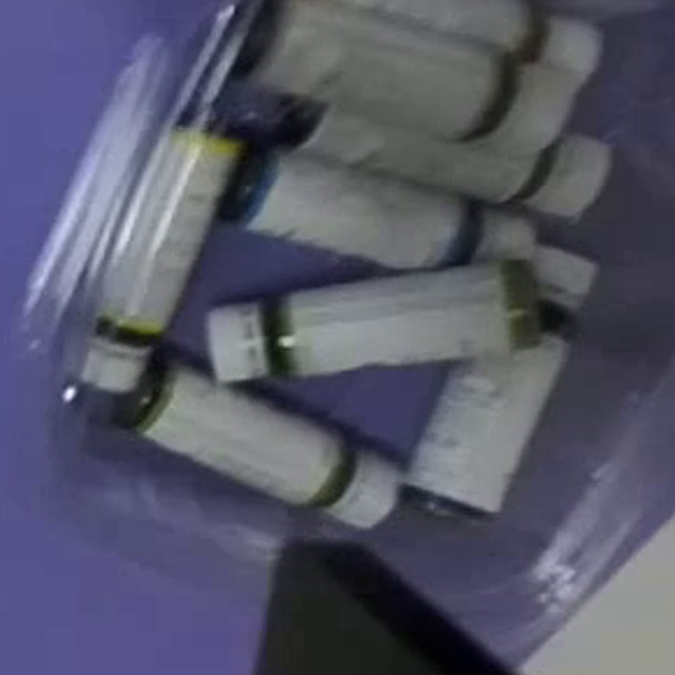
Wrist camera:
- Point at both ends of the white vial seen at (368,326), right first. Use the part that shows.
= (541,302) and (209,349)
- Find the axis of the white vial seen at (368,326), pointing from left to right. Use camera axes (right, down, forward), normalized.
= (0.99, -0.14, 0.05)
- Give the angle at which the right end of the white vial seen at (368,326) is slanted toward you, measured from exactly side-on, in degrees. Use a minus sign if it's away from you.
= -4
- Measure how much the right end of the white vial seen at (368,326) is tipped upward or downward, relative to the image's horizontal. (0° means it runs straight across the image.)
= upward by 8 deg
